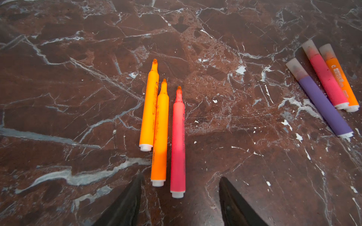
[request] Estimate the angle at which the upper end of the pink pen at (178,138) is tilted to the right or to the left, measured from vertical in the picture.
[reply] 1° to the right
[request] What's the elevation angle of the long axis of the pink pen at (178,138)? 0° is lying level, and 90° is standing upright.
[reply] 1°
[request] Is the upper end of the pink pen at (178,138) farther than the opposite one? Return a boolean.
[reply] true
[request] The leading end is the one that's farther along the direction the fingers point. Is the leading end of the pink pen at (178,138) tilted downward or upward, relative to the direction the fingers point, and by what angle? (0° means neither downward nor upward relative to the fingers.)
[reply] 41° upward
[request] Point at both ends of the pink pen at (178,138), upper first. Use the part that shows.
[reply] (179,86) and (177,198)
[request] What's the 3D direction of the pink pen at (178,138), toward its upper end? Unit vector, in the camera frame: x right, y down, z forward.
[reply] (0.01, -0.93, 0.38)
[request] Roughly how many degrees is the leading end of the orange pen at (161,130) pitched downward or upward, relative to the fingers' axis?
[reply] 41° upward
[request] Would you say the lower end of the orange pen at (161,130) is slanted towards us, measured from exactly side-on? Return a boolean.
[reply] true
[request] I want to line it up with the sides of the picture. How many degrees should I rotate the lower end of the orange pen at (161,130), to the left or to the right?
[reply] turn it 3° to the right
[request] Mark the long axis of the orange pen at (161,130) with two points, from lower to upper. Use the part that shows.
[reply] (158,186) and (164,78)
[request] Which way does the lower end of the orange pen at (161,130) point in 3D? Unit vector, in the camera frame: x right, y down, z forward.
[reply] (0.00, 0.93, -0.38)
